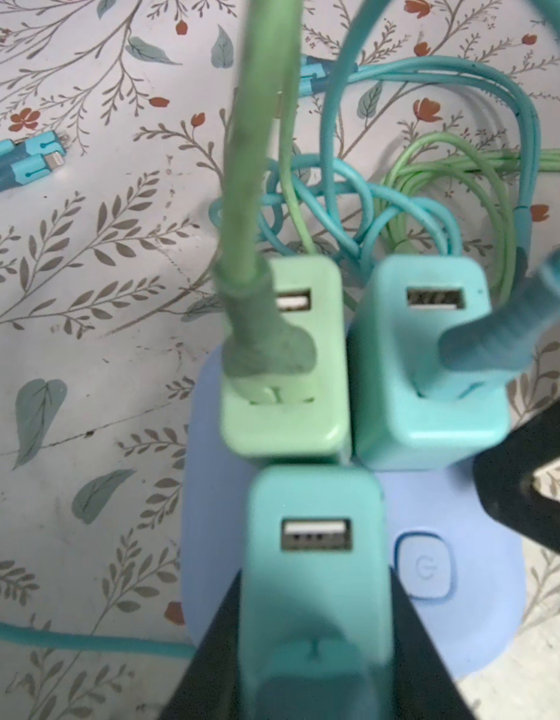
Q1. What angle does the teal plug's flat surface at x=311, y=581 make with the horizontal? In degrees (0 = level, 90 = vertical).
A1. 3 deg

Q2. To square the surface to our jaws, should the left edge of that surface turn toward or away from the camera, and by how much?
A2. turn it away from the camera by 2 deg

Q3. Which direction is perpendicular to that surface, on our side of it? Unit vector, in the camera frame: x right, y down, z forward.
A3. (-0.03, -0.31, -0.95)

